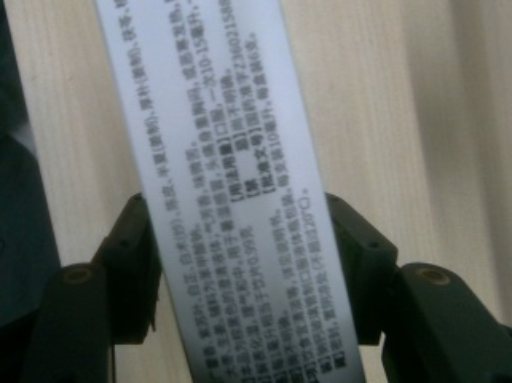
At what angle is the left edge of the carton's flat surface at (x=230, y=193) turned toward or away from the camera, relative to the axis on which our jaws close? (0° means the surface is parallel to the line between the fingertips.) 0 deg.
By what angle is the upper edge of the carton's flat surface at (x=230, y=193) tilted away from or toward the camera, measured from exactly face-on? 6 deg toward.
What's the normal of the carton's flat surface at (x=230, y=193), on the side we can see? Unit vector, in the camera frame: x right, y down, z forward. x=0.16, y=0.10, z=-0.98
